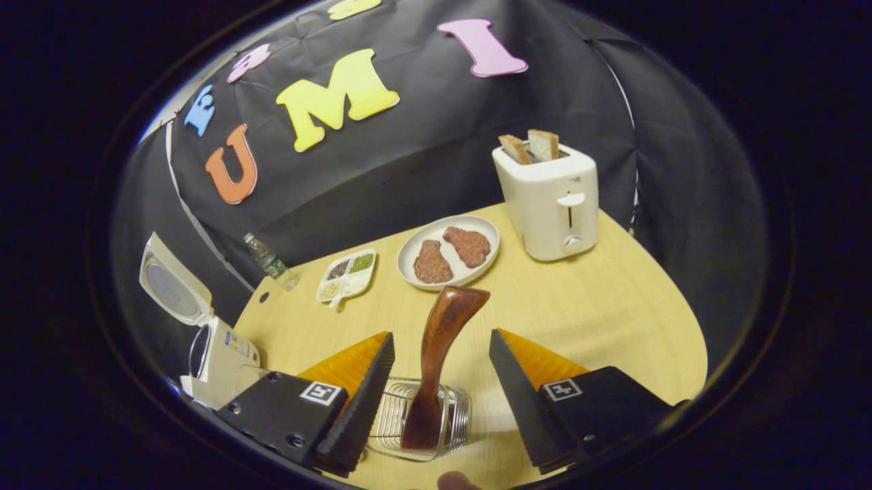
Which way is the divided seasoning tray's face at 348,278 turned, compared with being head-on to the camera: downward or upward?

Upward

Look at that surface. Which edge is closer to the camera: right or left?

The right edge

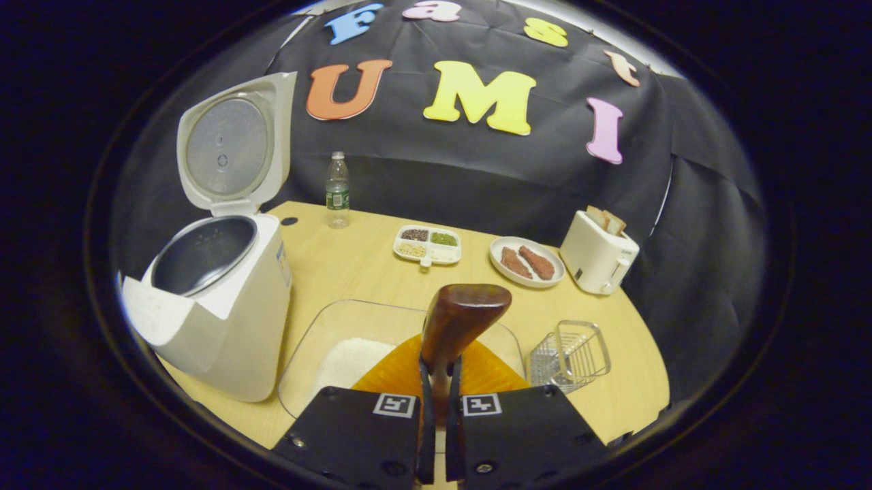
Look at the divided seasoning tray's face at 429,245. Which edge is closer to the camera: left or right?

The left edge

